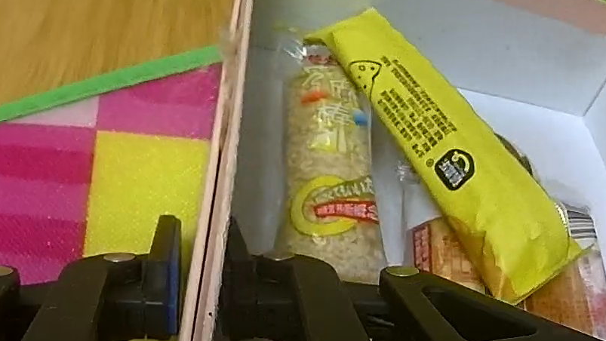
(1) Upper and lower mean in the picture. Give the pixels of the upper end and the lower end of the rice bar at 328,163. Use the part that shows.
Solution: 312,39 and 340,287
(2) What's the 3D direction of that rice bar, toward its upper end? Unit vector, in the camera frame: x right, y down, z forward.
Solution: [-0.06, -0.77, 0.63]
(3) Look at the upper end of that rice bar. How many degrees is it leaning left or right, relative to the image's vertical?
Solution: 7° left
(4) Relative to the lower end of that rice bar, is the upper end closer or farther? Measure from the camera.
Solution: farther
